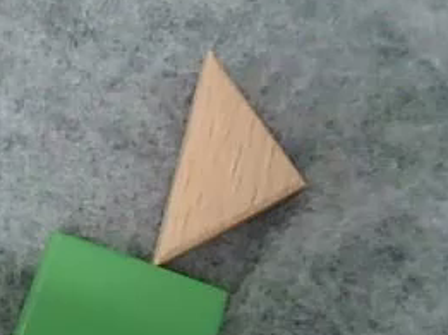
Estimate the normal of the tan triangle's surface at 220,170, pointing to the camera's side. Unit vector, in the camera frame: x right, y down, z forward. [0.30, -0.31, -0.90]
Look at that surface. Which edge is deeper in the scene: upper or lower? upper
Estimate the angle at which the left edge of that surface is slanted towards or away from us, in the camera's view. 18 degrees towards
